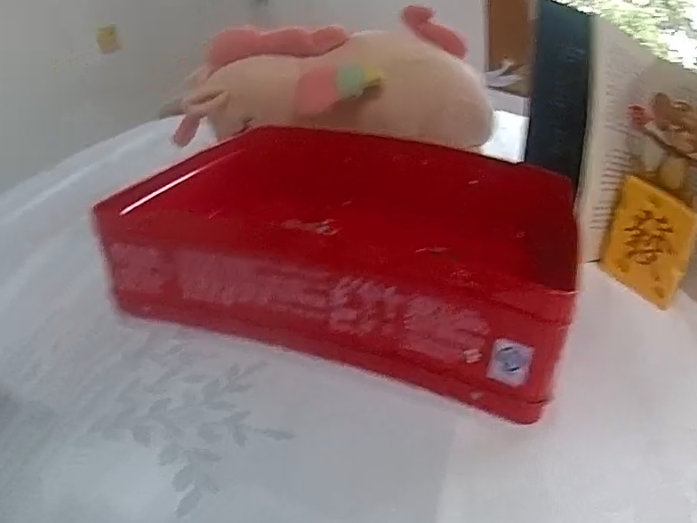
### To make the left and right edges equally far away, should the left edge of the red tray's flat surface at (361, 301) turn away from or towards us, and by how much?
Turn it towards us by 22°.

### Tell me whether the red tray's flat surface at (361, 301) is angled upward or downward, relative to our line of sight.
Downward.

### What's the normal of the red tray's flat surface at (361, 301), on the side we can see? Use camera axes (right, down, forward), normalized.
x=-0.35, y=0.36, z=-0.87

